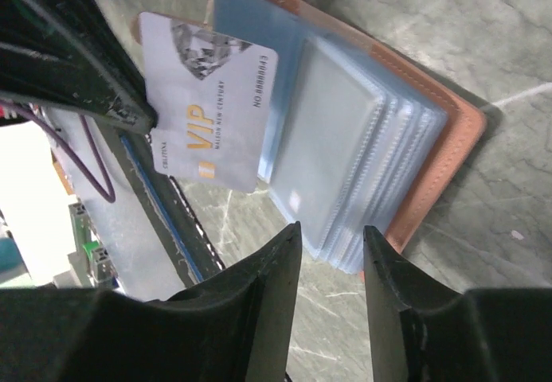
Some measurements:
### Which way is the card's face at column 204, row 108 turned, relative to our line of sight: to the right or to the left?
left

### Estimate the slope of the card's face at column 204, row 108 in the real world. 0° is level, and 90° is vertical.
45°

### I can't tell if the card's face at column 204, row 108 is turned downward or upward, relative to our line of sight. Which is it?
down

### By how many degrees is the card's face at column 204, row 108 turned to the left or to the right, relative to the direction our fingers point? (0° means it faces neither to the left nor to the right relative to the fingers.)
0°

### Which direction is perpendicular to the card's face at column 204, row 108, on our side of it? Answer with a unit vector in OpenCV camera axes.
(-0.14, 0.69, -0.71)

